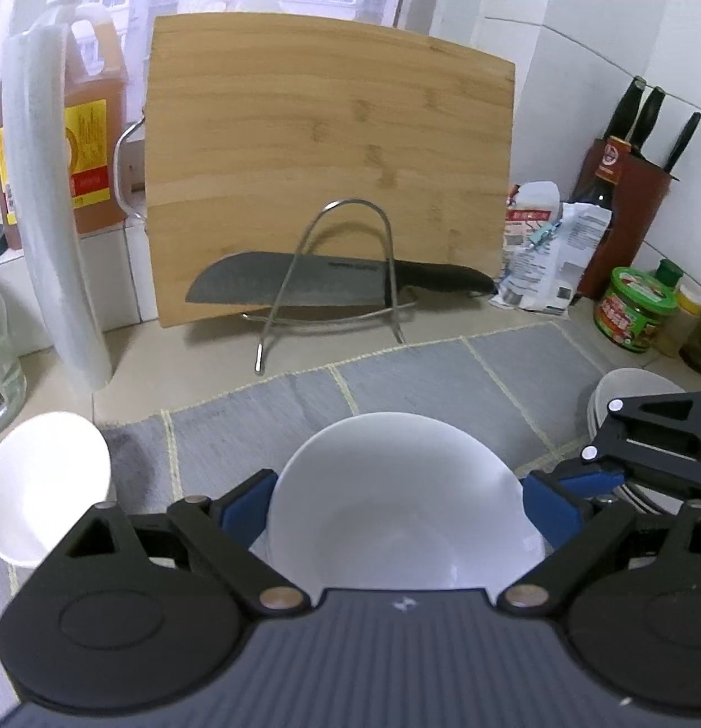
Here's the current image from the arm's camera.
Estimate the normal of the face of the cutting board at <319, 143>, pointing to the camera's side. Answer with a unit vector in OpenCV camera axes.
[0.43, 0.38, -0.82]

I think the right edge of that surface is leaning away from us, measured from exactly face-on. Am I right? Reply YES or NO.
YES

